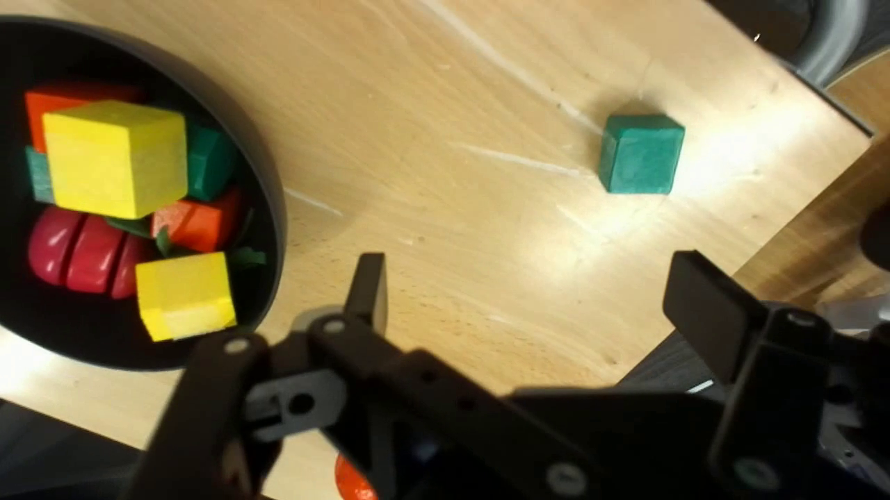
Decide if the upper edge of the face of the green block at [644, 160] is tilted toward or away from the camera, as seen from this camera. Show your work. Normal (right, down, forward): x=-0.02, y=0.48, z=-0.88
Result: toward
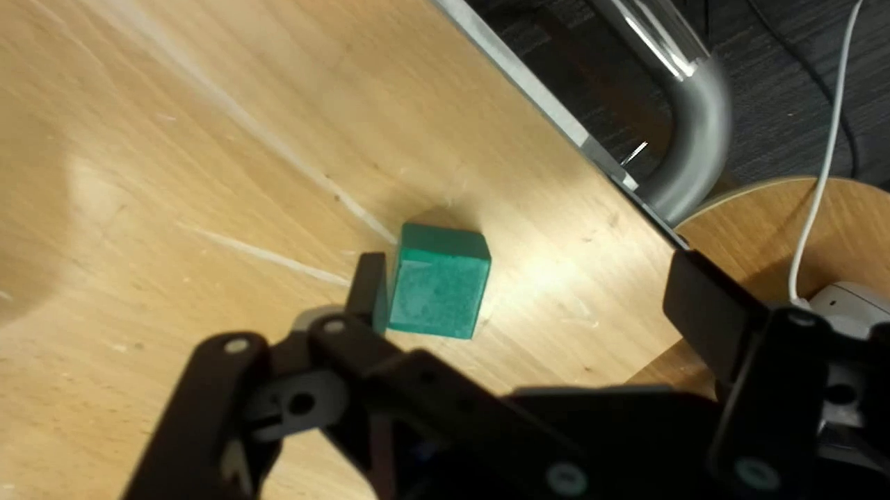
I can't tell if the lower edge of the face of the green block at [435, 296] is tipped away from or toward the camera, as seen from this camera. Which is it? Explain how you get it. Normal (right, down, forward): x=0.06, y=0.40, z=-0.91
Result: away
